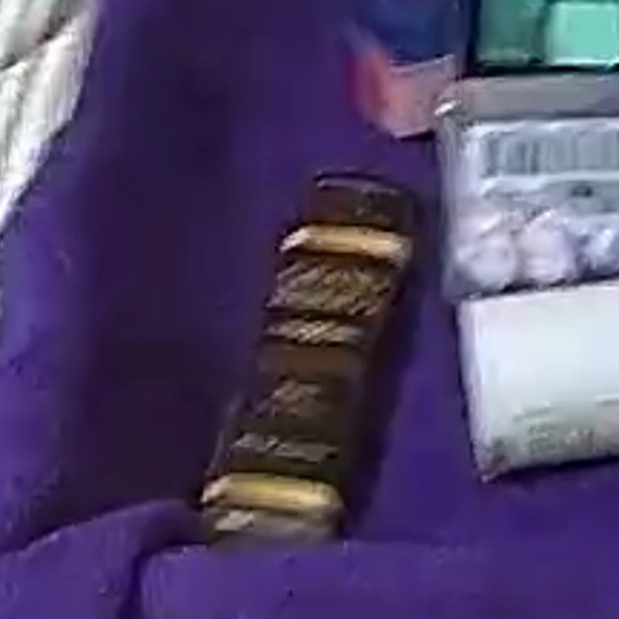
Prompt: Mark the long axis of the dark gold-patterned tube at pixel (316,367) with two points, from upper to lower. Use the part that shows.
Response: (366,178) and (270,557)

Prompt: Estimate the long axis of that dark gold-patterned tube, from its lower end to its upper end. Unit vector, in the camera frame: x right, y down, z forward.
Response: x=0.21, y=-0.77, z=0.60

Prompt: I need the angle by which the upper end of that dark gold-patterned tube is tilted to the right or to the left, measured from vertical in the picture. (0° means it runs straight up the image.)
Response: 14° right

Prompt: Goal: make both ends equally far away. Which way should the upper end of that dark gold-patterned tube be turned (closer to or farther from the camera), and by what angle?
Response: turn it 36° closer to the camera

